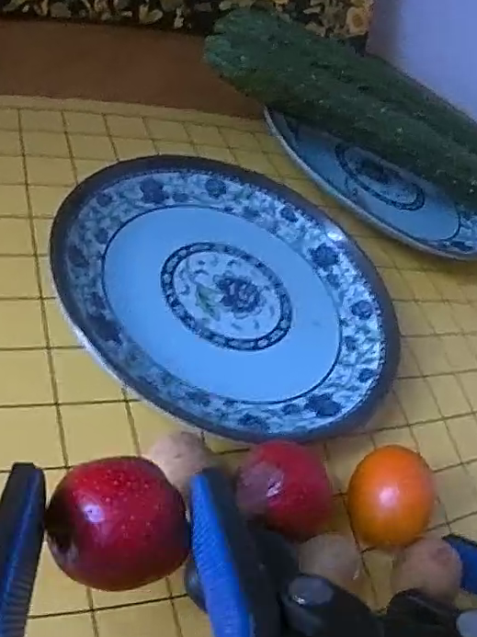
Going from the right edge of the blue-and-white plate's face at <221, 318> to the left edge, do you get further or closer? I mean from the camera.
Closer
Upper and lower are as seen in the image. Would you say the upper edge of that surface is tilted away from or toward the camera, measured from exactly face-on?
Away from the camera
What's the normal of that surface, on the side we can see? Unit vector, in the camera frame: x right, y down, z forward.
[0.37, -0.62, -0.69]
